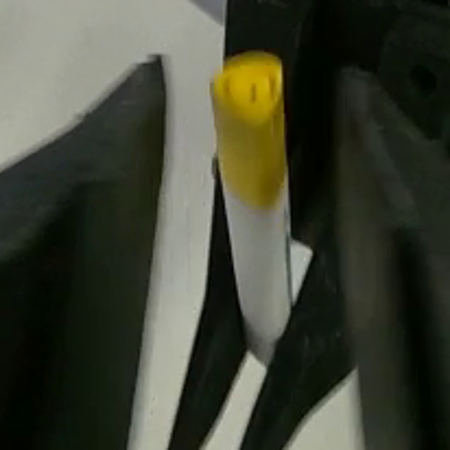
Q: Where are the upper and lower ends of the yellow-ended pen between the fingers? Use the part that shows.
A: (252, 53) and (267, 361)
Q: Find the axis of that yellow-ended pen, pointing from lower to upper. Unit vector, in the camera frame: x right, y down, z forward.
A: (-0.06, -0.43, -0.90)
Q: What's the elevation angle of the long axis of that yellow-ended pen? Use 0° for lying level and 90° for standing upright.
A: 52°
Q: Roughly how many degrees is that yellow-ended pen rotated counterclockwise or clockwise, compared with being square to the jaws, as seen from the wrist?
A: 0°
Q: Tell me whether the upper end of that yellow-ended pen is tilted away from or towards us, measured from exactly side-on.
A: Towards
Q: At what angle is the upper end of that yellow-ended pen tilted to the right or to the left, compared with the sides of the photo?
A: 3° left
